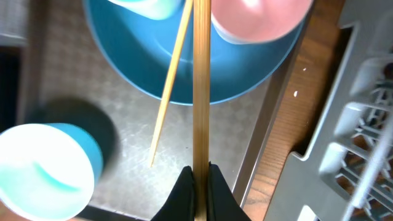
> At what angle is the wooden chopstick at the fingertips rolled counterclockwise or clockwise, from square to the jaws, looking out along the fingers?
0 deg
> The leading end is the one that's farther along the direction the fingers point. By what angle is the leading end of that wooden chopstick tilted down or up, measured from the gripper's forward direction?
up by 71 deg
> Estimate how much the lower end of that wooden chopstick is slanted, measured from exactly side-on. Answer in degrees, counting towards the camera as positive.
-8
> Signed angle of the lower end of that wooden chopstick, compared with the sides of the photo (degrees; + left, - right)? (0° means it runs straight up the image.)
0
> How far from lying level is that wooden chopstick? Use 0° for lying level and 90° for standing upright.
5 deg
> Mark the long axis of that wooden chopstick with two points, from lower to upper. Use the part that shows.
(200, 220) and (202, 0)
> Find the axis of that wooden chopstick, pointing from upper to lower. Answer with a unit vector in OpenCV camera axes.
x=0.00, y=0.99, z=0.11
